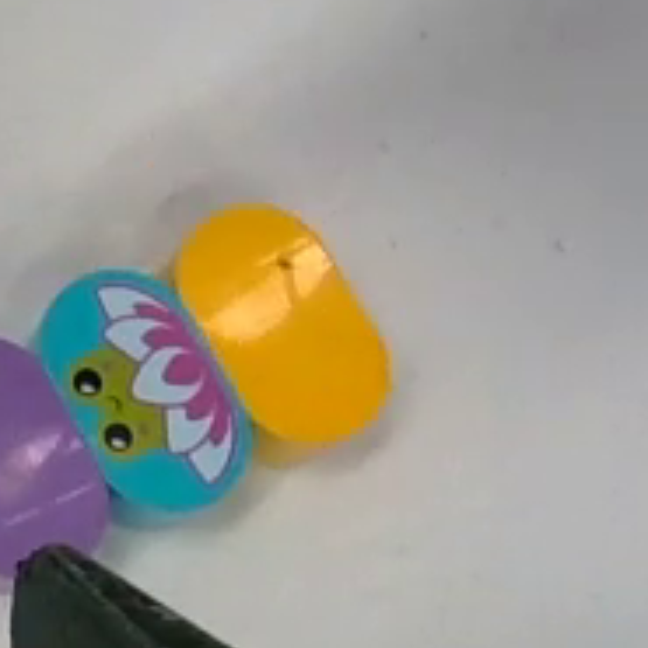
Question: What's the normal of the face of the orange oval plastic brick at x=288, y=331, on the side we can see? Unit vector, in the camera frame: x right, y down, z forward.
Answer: (0.34, -0.27, -0.90)

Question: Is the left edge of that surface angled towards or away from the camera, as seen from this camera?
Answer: towards the camera

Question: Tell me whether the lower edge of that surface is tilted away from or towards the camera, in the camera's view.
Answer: towards the camera

